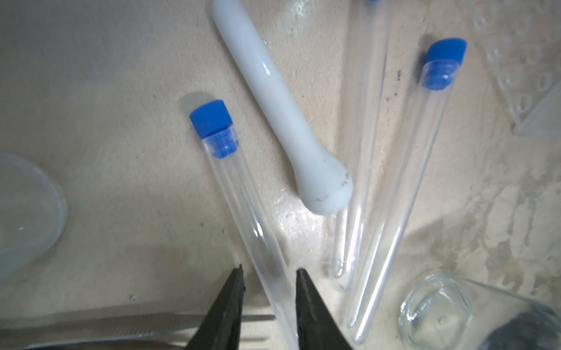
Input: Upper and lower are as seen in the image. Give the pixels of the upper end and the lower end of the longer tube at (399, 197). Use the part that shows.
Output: (450, 38) and (352, 340)
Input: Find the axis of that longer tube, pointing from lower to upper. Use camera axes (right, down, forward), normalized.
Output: (0.29, -0.95, -0.08)
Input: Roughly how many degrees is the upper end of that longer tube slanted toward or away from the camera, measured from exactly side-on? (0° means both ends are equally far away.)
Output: 1° toward.
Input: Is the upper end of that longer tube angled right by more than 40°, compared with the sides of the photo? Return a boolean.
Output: False
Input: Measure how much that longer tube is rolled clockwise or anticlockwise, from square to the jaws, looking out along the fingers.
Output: 18° clockwise.
